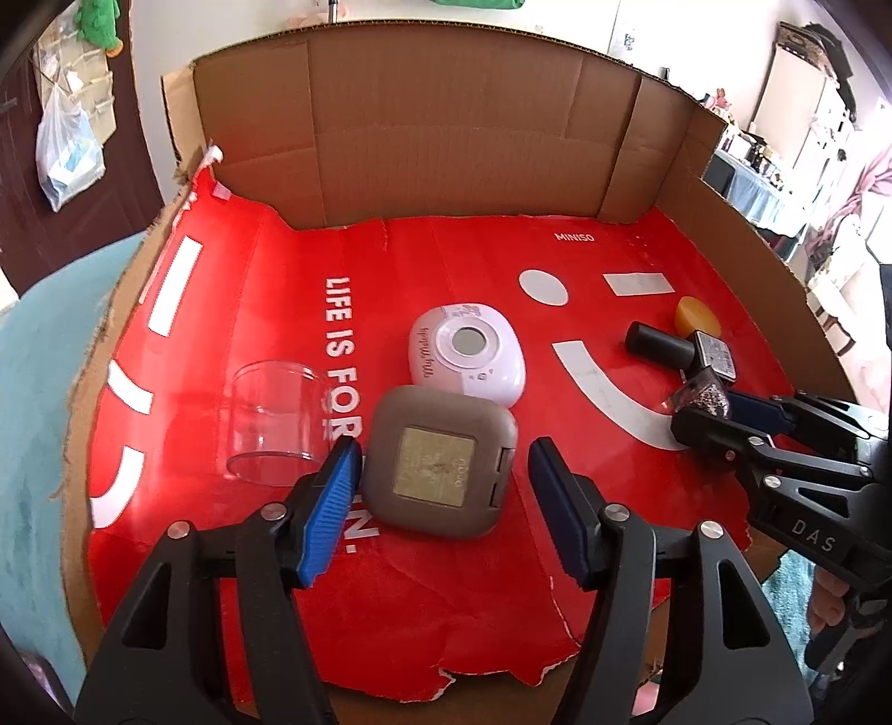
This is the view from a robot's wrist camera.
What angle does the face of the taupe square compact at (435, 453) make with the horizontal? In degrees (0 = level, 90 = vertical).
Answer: 19 degrees
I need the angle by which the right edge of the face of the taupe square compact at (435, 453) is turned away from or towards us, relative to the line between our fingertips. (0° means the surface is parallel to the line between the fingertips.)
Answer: towards by 2 degrees
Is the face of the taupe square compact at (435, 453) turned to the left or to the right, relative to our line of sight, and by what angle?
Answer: left by 2 degrees
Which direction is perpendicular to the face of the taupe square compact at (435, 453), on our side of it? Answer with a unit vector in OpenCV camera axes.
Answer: [0.00, -0.30, -0.96]
